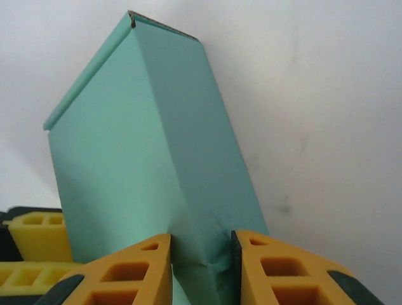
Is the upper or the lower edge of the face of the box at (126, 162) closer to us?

the upper edge

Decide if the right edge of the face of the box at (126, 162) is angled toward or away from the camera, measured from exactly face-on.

toward the camera

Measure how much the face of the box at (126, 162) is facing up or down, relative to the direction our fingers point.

19 degrees up

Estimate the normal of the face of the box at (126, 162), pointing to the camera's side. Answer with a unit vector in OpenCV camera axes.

[-0.59, 0.11, -0.80]

